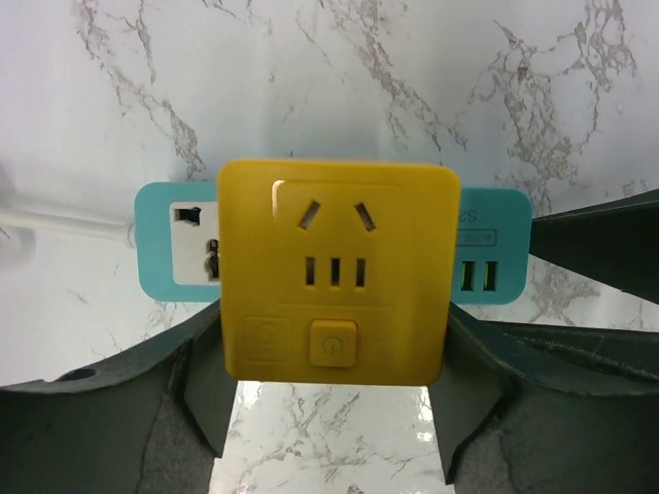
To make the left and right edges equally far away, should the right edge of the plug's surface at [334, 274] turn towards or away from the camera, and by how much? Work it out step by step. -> Normal (right, down, forward): [-0.01, 0.19, -0.98]
Result: 0°
